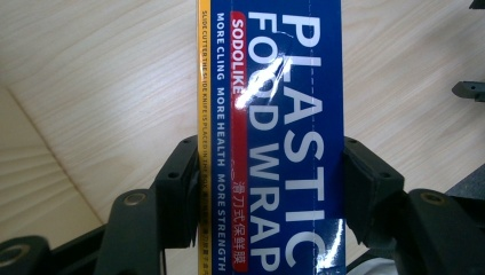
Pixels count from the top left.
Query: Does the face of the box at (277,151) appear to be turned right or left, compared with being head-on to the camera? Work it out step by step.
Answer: Normal (right, down, forward): (0.09, -0.06, -0.99)
Result: Right
